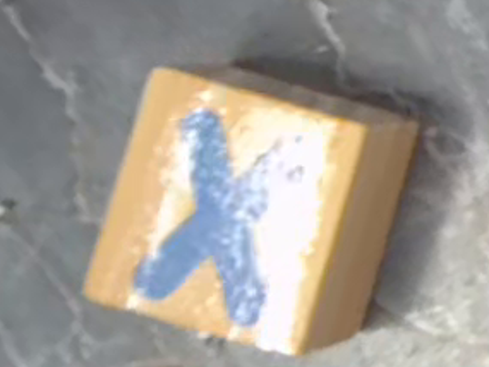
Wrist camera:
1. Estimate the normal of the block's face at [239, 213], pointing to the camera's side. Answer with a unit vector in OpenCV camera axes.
(-0.55, 0.03, -0.83)
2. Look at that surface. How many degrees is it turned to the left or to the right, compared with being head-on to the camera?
to the left by 34 deg
